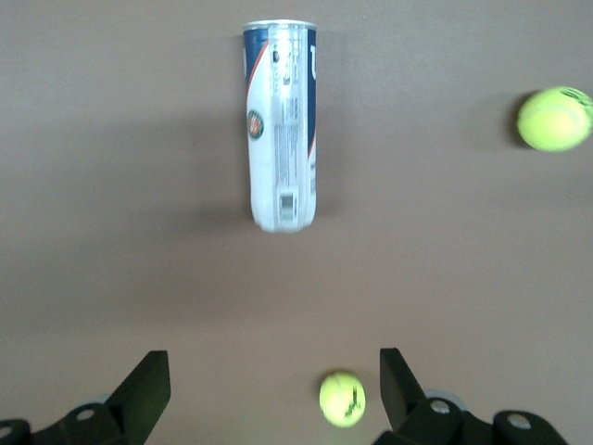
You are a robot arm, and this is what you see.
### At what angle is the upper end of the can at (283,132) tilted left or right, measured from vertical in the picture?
2° left

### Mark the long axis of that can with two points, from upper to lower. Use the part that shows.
(279,19) and (286,231)

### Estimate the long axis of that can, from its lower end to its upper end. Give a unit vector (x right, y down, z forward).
(-0.02, -0.94, -0.35)

